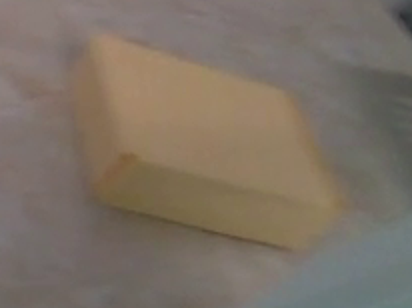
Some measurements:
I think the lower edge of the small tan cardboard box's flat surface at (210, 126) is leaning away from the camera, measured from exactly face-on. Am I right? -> nope
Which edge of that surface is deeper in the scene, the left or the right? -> right
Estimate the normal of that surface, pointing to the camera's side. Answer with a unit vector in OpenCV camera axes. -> x=0.57, y=-0.61, z=-0.55
